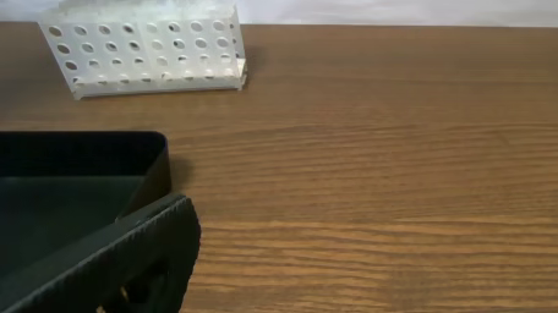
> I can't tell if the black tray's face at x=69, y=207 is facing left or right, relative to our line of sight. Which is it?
Left
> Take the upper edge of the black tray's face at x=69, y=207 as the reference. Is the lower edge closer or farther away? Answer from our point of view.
Closer
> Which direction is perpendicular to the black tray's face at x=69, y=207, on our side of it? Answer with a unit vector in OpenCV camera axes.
x=-0.13, y=-0.74, z=-0.66
